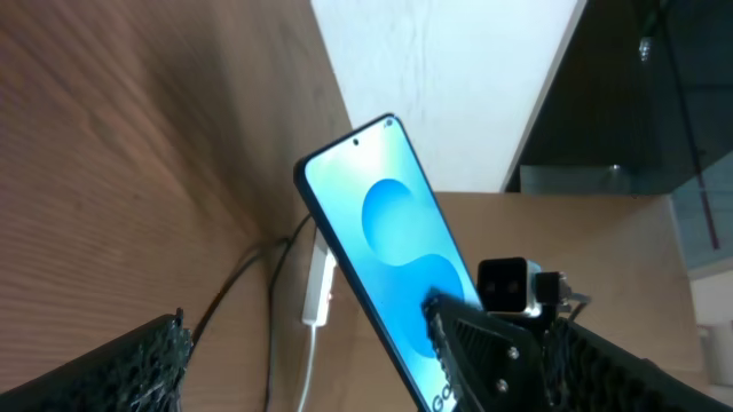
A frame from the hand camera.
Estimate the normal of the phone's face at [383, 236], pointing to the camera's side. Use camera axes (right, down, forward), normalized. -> x=0.62, y=-0.13, z=-0.77
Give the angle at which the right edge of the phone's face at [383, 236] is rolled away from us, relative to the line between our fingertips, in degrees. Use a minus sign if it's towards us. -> 39
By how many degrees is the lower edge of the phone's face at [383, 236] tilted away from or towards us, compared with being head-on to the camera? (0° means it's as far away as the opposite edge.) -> 5 degrees towards
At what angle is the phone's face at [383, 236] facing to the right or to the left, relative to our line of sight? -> 41 degrees right
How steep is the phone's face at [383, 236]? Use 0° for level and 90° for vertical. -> 42 degrees
